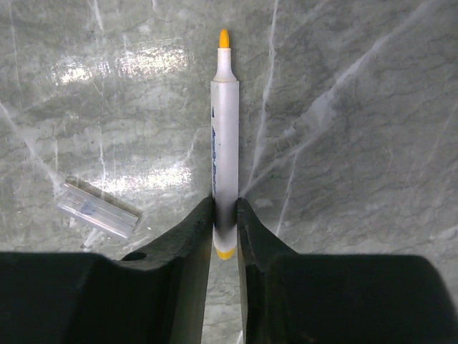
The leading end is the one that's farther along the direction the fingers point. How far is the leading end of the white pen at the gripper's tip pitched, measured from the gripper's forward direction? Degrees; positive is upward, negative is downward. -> 59
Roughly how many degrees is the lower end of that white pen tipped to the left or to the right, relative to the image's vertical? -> 0 deg
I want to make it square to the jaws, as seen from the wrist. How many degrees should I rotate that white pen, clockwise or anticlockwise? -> turn it anticlockwise by 1 deg
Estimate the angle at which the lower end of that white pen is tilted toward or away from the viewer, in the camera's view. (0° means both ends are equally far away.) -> away from the viewer by 17 deg
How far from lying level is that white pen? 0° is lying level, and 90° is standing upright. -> 4 deg
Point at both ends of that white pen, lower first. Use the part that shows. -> (226, 259) and (225, 29)
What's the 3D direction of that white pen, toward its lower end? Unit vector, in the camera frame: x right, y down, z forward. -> x=0.00, y=0.94, z=0.33
